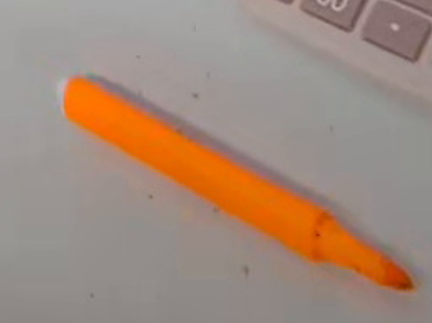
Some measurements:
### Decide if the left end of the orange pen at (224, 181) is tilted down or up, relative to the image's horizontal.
Up.

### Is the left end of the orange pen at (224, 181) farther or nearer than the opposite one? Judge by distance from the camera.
Farther.

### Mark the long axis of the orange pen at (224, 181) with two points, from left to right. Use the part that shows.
(62, 89) and (413, 289)

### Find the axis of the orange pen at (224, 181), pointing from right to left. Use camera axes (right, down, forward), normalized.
x=-0.83, y=-0.35, z=0.43

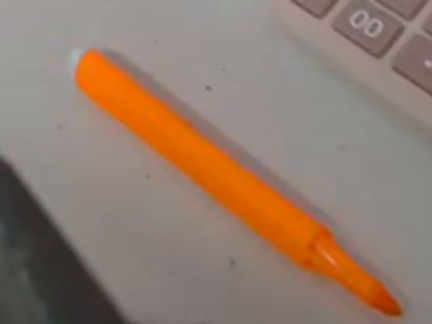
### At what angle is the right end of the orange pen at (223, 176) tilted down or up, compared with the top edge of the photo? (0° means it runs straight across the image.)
38° down.

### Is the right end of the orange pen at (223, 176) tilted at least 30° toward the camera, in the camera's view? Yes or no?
No.

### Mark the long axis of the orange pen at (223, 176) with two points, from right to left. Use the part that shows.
(400, 317) and (74, 59)

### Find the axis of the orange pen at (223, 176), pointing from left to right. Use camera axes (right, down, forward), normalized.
x=0.77, y=0.53, z=-0.37

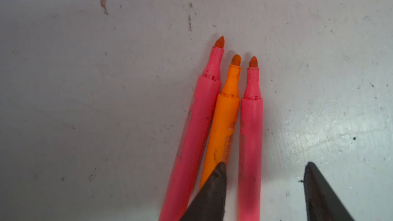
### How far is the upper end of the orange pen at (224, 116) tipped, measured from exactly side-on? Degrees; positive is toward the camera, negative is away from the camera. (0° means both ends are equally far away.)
12

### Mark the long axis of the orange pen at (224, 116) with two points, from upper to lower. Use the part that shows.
(237, 54) and (209, 189)

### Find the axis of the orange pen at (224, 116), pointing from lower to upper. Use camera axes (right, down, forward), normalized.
x=0.19, y=-0.96, z=-0.18

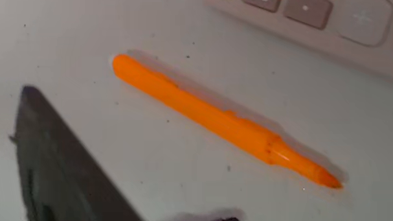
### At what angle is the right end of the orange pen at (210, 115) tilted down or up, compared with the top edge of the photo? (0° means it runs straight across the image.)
29° down.

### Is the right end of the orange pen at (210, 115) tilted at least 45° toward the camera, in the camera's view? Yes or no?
No.

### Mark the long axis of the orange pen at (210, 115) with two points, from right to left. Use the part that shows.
(341, 187) and (112, 62)

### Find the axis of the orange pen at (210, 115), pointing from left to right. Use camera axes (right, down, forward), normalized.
x=0.80, y=0.35, z=-0.49

